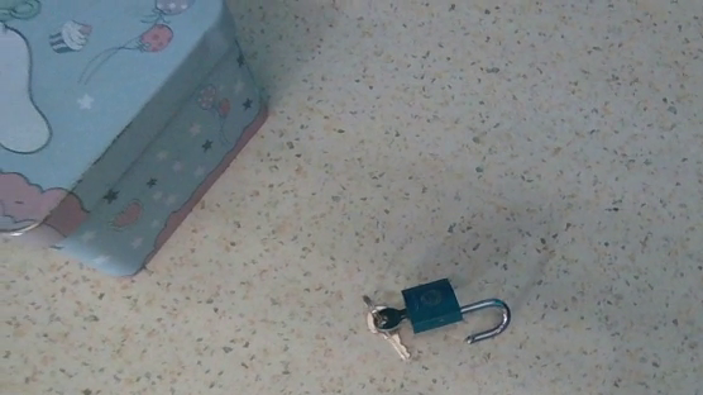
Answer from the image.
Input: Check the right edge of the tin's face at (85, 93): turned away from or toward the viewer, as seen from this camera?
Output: Toward.
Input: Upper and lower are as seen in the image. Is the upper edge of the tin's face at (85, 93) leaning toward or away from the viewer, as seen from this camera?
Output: Away.
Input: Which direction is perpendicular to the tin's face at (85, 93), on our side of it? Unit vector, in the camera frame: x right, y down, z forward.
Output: [-0.10, -0.39, -0.91]
